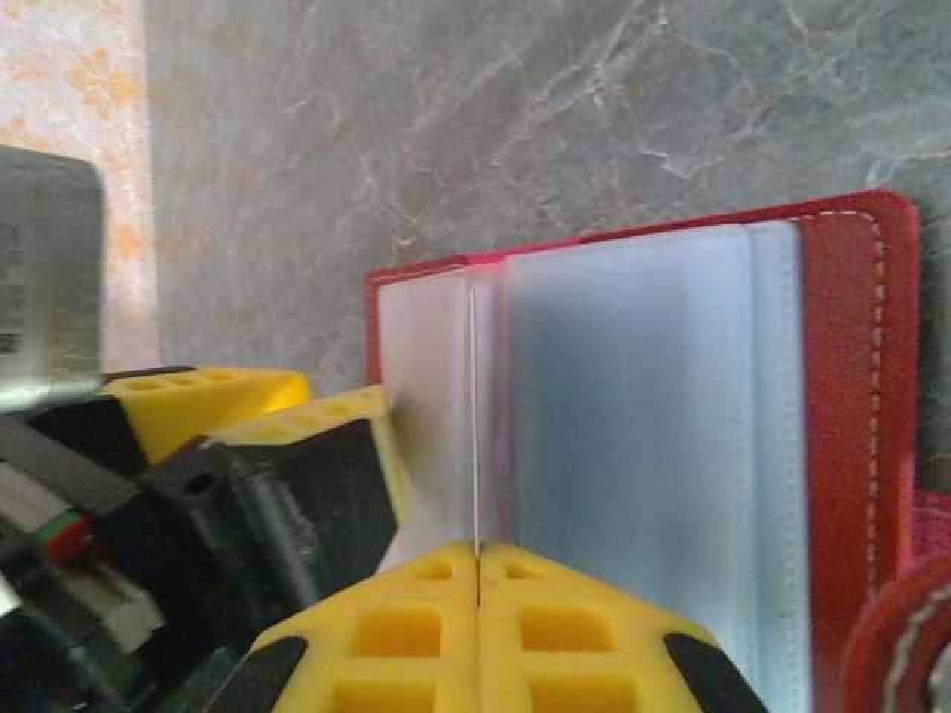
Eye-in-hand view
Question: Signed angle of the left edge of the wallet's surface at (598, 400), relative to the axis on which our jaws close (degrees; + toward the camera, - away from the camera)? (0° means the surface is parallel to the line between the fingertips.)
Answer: -50

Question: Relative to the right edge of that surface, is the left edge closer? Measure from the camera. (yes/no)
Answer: No.

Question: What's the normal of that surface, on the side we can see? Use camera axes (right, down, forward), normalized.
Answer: [-0.77, 0.06, -0.64]

